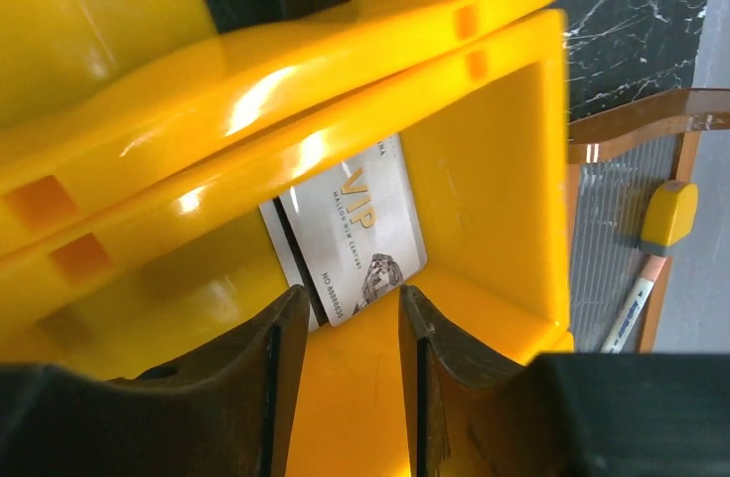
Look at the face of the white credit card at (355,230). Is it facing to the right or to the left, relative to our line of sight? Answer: Right.
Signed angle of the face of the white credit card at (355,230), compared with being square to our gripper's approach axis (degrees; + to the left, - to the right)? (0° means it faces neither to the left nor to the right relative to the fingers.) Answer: -37
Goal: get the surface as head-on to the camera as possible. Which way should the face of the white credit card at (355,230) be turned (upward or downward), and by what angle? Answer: Turn it up by 20°.
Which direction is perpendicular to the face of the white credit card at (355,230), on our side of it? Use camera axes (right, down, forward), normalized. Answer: [0.56, 0.31, -0.77]
